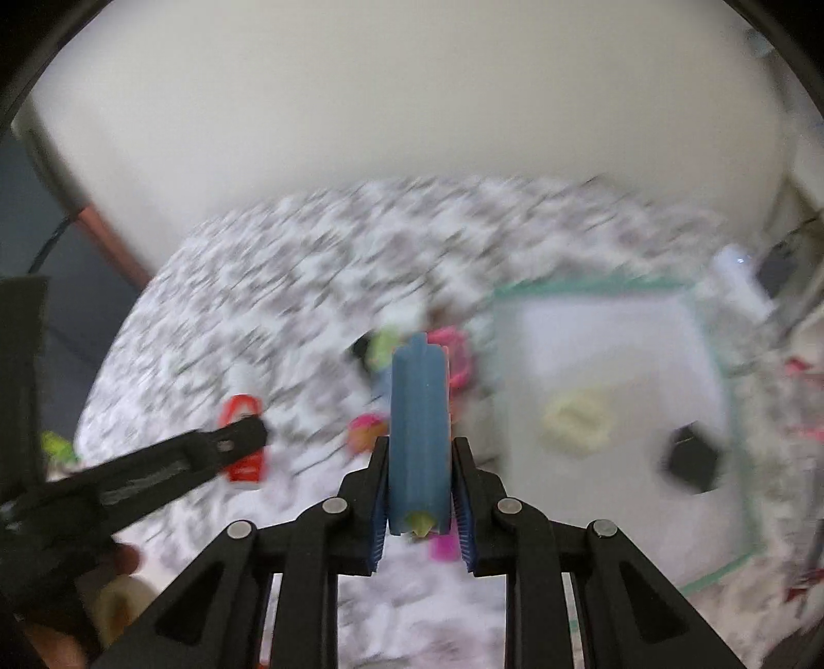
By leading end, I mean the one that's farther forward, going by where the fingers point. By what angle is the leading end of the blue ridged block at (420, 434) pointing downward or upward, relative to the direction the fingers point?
49 degrees upward
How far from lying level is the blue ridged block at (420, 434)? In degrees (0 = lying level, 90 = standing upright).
3 degrees
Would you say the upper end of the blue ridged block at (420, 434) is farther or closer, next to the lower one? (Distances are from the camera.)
farther
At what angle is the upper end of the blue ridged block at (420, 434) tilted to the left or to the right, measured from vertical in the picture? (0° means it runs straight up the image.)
1 degree to the right
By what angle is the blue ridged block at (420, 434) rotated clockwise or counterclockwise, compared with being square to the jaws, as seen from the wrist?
2 degrees clockwise
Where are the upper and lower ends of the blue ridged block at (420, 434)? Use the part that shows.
(422, 333) and (418, 535)
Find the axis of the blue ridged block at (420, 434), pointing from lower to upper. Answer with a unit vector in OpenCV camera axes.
x=0.03, y=-0.85, z=0.52
